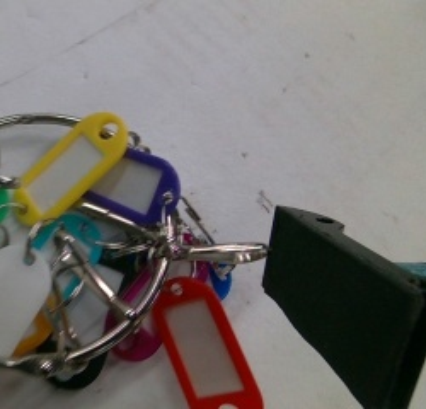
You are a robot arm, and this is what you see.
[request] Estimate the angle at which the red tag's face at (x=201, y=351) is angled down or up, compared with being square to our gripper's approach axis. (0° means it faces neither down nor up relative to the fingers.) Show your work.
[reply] Normal (right, down, forward): [-0.06, -0.01, -1.00]
Fingers: [-0.33, -0.32, 0.89]
Result: 19° up.
